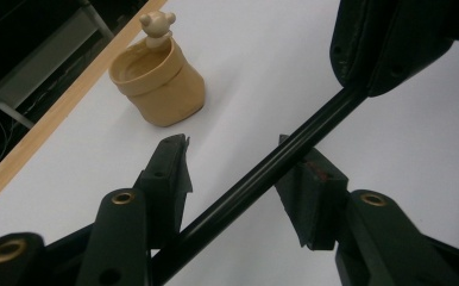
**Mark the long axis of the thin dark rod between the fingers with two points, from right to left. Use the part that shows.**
(365,85) and (150,278)

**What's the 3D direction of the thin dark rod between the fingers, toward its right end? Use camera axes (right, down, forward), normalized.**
x=0.75, y=-0.64, z=0.18

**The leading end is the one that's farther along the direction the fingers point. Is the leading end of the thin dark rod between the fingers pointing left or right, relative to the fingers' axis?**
Right.

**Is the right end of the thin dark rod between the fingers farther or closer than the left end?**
Farther.

